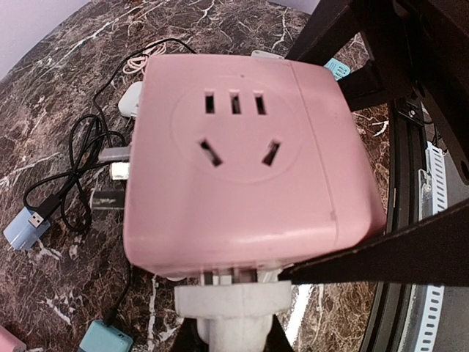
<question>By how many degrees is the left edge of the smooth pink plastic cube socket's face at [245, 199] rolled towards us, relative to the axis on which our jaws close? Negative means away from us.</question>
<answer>8</answer>
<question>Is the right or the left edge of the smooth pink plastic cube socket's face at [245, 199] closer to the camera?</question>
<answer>Left.</answer>
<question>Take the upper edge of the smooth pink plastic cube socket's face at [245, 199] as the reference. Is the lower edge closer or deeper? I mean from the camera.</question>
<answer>Closer.</answer>
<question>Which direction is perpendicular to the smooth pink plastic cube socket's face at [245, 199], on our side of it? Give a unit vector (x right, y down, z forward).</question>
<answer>(0.13, -0.43, -0.89)</answer>
